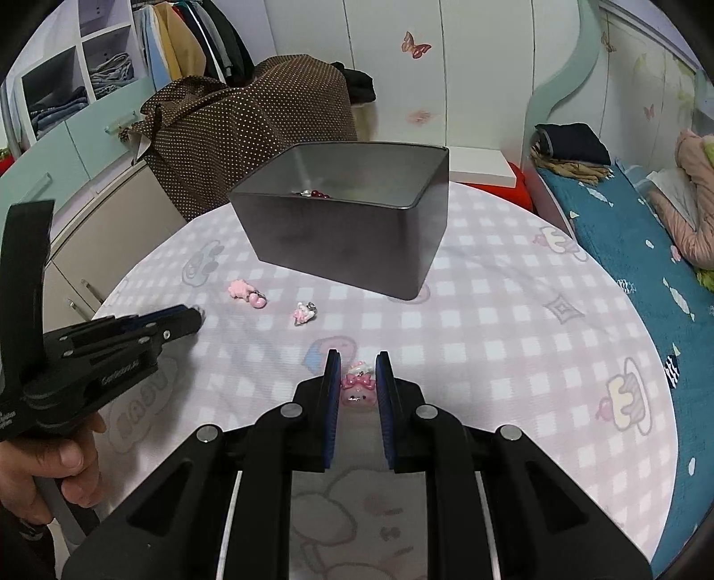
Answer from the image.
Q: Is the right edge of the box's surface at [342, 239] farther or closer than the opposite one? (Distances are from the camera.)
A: closer
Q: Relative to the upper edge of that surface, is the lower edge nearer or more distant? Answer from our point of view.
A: more distant
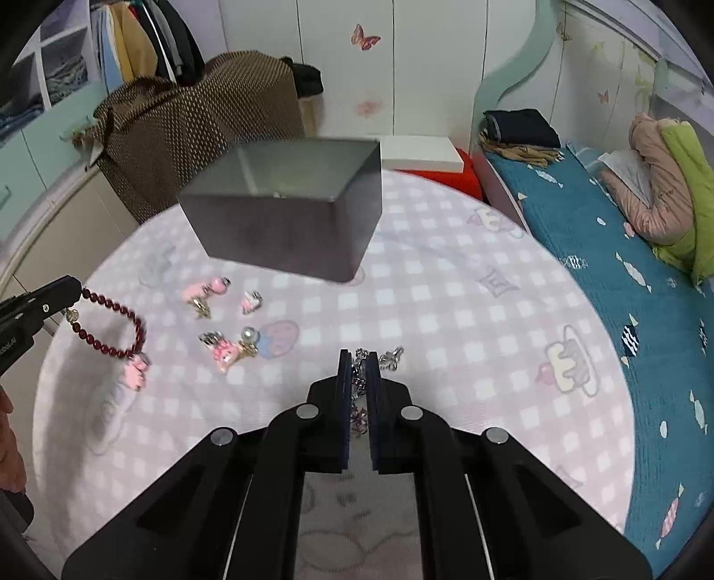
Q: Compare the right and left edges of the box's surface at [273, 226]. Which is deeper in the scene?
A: left
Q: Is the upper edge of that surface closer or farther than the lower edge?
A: closer
